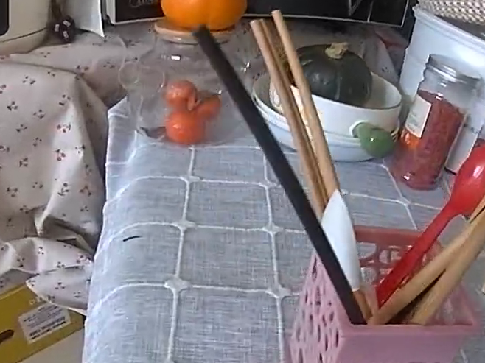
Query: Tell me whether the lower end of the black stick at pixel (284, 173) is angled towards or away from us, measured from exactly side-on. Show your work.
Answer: Ends: lower (359, 326); upper (198, 28)
Axis, upper to lower (right, down, forward): x=0.43, y=0.69, z=0.58
Result: Away from us.
